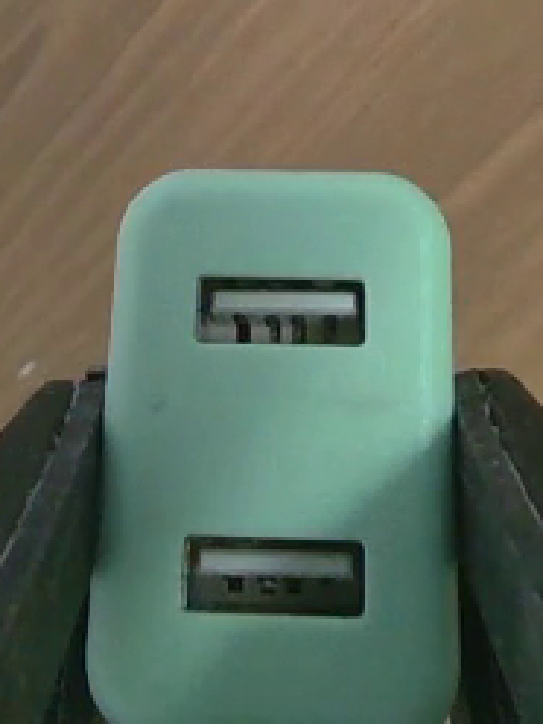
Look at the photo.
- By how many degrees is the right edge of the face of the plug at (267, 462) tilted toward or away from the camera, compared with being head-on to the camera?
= 2° toward
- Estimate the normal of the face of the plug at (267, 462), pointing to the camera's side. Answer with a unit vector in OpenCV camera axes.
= x=-0.03, y=-0.04, z=-1.00
